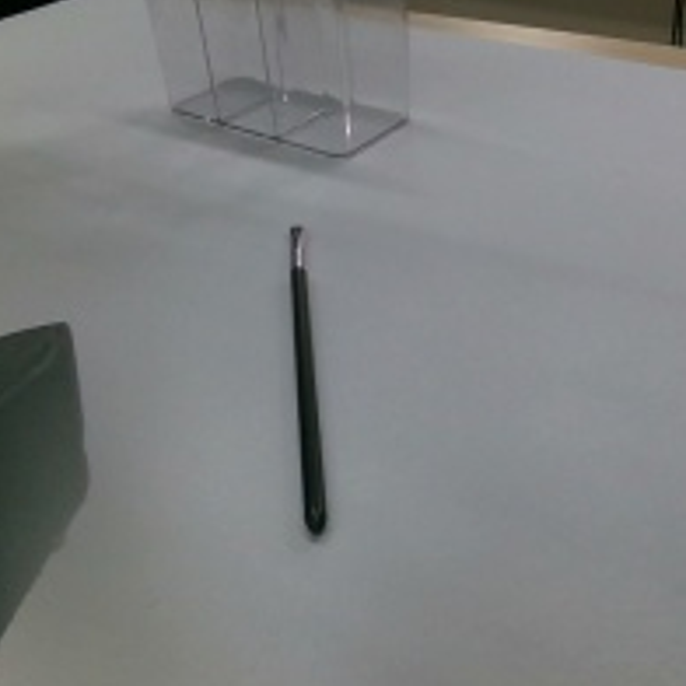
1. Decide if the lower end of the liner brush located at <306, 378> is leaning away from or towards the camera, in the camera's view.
towards
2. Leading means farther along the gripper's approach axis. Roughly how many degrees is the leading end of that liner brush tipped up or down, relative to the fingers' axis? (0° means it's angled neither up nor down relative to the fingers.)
up by 17°
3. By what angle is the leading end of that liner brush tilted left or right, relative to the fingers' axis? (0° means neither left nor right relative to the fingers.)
left by 7°
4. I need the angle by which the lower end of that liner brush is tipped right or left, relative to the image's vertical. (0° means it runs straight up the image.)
right by 4°
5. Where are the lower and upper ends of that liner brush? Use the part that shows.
<317, 537> and <295, 225>
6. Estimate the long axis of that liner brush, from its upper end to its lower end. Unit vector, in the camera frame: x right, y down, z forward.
(0.09, 0.62, -0.78)
